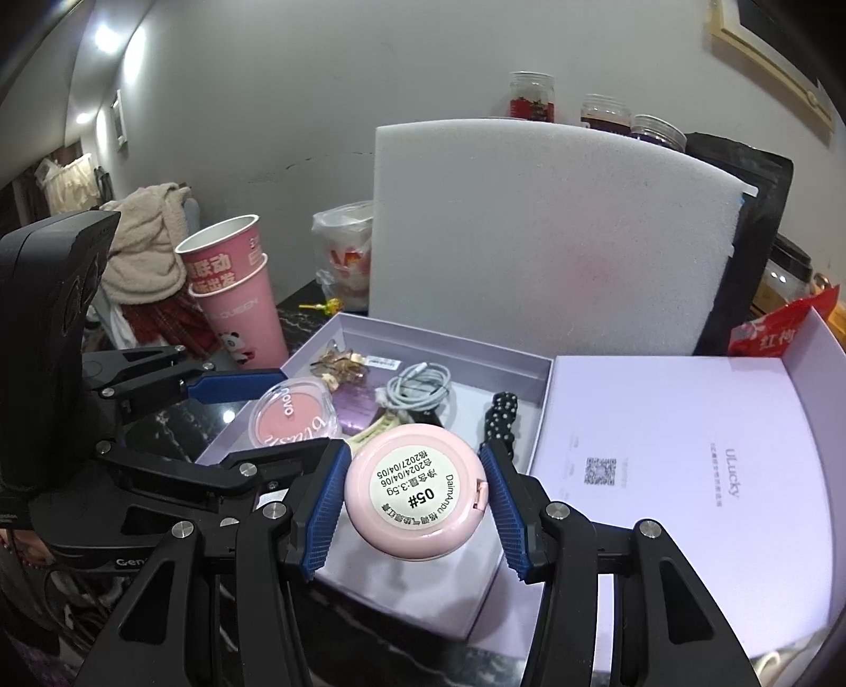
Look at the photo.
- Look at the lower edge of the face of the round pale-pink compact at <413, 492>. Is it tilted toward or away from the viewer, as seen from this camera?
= toward
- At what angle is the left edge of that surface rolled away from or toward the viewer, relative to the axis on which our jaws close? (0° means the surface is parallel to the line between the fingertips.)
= away by 6°
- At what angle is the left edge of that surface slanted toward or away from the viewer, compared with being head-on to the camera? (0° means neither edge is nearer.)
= away by 7°
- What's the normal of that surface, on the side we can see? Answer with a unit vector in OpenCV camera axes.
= [-0.09, -0.64, -0.76]
